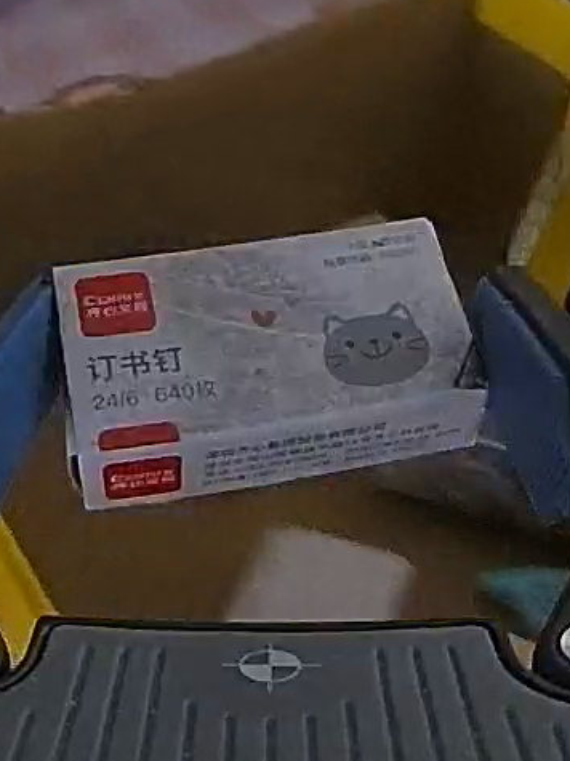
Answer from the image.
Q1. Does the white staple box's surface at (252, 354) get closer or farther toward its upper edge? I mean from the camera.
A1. Farther

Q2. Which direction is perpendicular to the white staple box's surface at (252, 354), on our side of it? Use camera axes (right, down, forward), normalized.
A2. x=0.05, y=-0.49, z=-0.87

